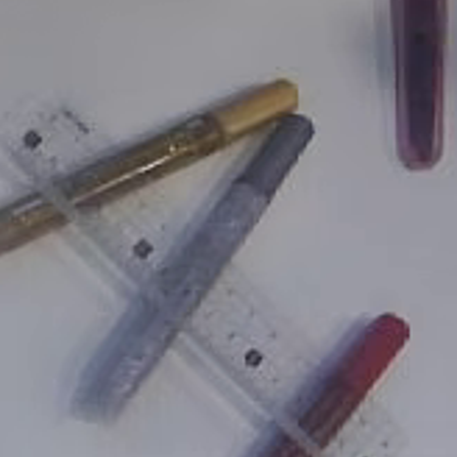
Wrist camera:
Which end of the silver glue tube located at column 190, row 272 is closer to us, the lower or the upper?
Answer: Lower.
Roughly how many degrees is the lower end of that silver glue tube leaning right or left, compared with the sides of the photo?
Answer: Left by 37°.
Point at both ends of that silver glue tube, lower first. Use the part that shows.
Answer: column 84, row 416 and column 306, row 117
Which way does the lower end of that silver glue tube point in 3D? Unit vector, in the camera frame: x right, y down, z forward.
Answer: [-0.50, 0.72, -0.49]
